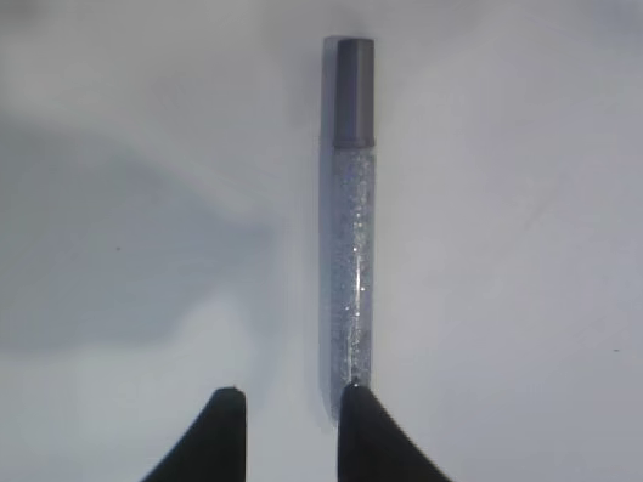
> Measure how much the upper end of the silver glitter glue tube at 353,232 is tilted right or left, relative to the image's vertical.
0 degrees
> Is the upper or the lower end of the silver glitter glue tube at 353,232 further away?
Lower
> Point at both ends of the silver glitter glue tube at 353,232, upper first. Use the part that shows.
354,39 and 352,417
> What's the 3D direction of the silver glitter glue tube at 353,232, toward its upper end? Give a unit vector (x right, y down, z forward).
(-0.01, -0.99, -0.15)
